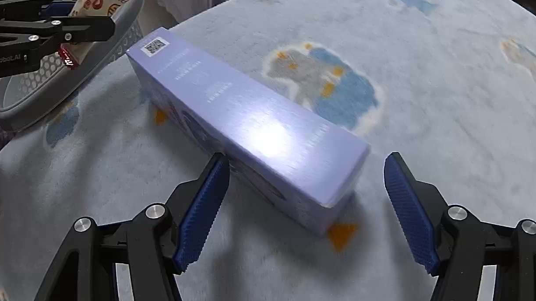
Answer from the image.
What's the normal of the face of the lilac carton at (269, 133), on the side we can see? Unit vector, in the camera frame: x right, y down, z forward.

x=-0.11, y=-0.47, z=-0.88

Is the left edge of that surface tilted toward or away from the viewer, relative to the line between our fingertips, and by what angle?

0 degrees

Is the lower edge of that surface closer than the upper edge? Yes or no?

yes

